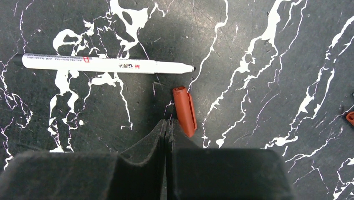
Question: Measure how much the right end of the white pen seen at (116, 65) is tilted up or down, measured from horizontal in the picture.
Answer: down by 3°

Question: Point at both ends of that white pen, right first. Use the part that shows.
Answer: (195, 69) and (12, 60)

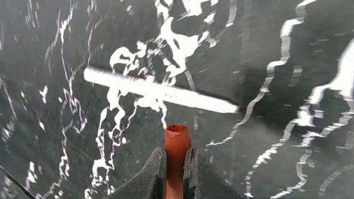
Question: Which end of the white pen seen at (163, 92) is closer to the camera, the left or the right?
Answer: right

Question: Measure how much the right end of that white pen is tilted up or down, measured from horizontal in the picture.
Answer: down by 14°

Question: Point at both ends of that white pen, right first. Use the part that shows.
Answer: (238, 110) and (84, 73)

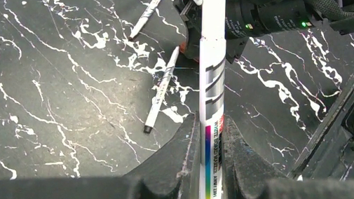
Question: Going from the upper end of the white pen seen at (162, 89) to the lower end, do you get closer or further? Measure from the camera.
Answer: closer

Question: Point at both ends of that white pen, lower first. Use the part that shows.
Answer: (146, 133) and (178, 46)

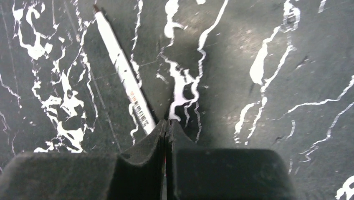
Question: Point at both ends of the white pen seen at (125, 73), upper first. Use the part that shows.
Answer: (94, 5) and (152, 132)

